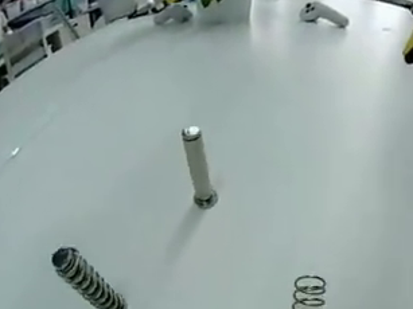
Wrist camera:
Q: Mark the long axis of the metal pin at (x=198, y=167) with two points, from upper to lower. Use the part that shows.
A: (x=189, y=126) and (x=208, y=208)
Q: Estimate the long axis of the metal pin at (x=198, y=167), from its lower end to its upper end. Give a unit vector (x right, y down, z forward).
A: (-0.16, -0.77, -0.62)
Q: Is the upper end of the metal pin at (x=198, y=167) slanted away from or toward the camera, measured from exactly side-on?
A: Toward
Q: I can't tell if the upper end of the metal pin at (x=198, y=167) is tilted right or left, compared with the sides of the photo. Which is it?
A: Left
